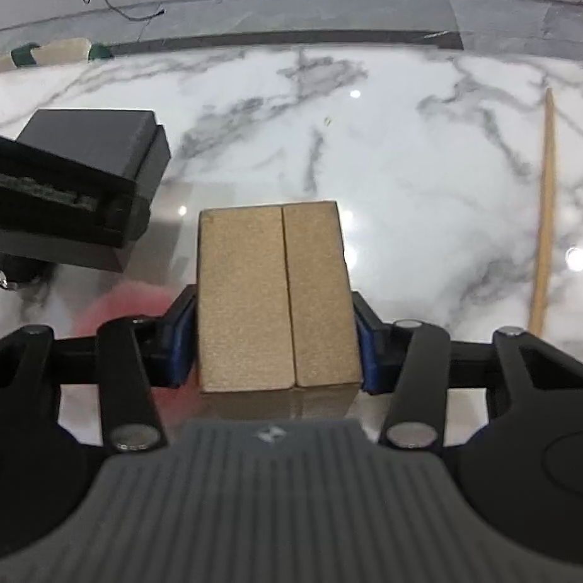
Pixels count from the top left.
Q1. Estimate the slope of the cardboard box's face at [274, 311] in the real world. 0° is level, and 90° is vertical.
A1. 7 degrees

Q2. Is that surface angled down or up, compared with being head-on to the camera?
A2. Up

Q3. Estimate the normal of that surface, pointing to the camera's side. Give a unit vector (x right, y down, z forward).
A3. [0.02, -0.41, -0.91]

